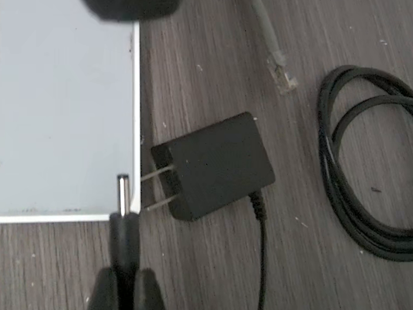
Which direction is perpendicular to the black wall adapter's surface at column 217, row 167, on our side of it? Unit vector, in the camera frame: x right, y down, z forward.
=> x=0.47, y=-0.09, z=-0.88
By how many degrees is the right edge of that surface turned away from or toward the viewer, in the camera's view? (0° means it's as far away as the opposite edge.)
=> Away from the viewer by 29°
